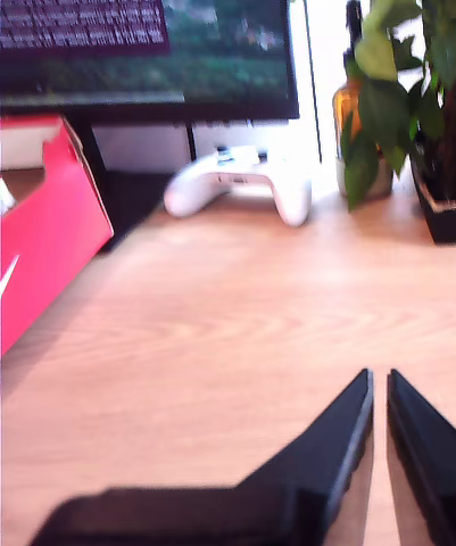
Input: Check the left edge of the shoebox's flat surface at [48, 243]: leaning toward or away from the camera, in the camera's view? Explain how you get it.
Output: Normal (right, down, forward): [0.95, 0.01, -0.31]
Result: Toward the camera
